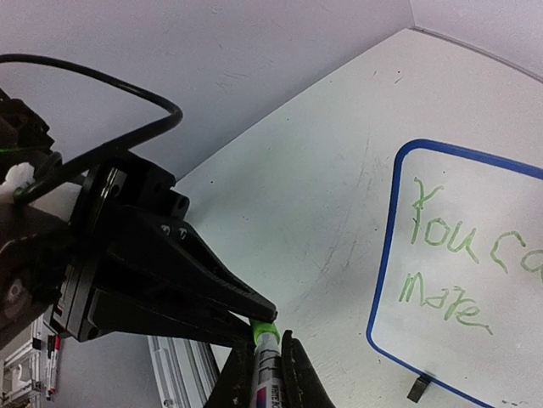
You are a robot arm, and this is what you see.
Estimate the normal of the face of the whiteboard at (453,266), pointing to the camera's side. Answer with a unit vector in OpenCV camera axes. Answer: (-0.72, 0.33, -0.60)
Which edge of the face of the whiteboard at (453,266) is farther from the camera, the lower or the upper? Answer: lower
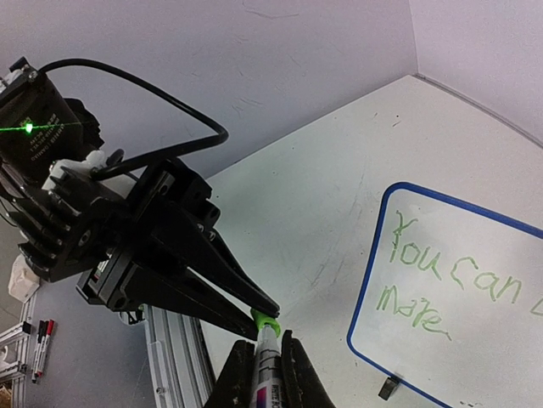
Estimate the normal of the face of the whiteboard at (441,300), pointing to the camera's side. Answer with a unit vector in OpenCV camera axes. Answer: (-0.73, 0.21, -0.65)
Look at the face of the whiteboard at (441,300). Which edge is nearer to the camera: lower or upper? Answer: upper
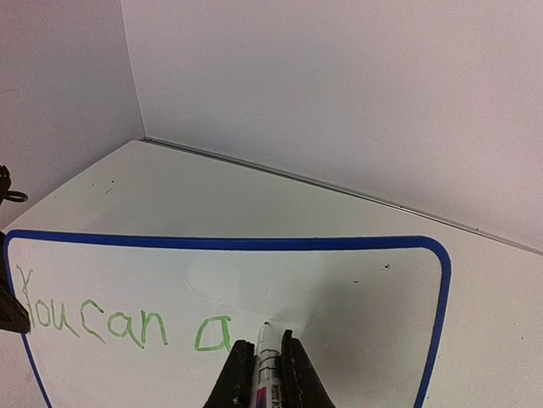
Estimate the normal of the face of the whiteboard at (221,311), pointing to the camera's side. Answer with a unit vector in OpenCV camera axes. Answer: (-0.08, 0.05, -1.00)
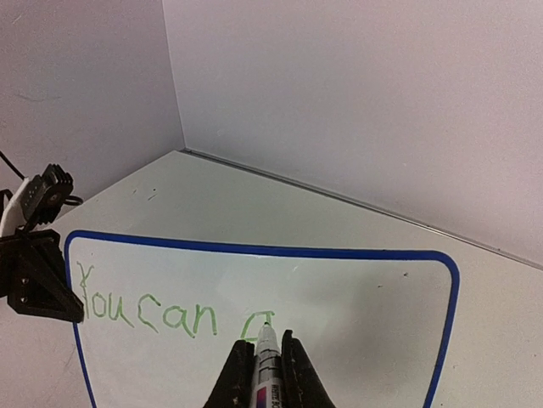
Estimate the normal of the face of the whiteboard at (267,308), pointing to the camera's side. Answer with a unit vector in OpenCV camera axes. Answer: (-0.18, 0.00, -0.98)
